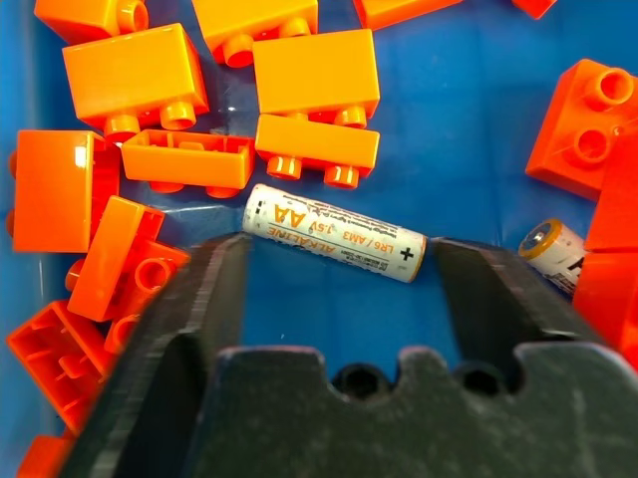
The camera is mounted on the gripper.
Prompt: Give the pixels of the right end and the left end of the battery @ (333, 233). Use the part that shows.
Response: (422, 260) and (246, 207)

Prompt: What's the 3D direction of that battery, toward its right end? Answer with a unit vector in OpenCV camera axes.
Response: (0.96, 0.29, 0.05)

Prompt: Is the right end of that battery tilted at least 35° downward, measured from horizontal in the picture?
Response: no

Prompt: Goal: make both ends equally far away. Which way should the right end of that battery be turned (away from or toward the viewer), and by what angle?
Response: turn it 5° toward the viewer

